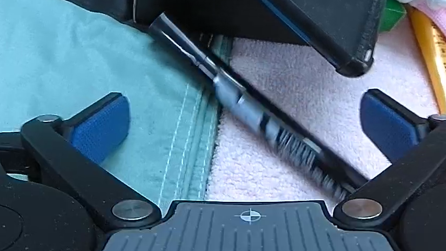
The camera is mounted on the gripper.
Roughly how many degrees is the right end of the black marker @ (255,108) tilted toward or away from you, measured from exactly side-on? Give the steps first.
Ends: right (355,194); left (157,17)
Axis, left to right (right, down, forward): x=0.71, y=0.68, z=-0.18
Result: Toward by 10 deg

